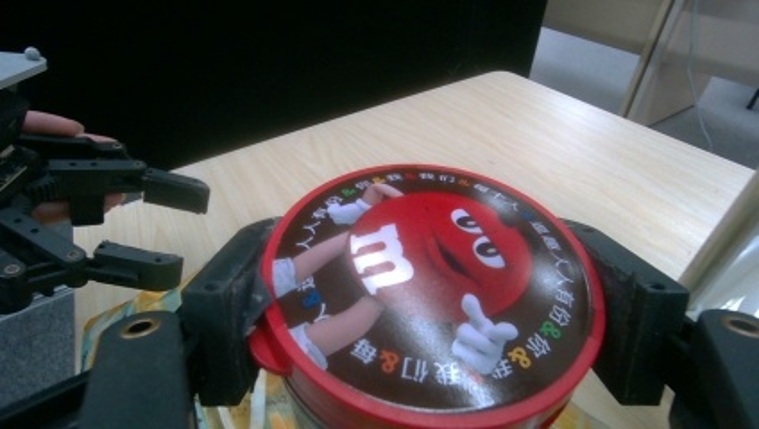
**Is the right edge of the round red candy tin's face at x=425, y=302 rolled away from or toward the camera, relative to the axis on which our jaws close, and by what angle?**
away from the camera by 2°

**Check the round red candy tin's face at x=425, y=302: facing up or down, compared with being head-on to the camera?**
up

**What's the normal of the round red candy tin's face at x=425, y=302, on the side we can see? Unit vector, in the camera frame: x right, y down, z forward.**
x=0.05, y=-0.72, z=-0.69

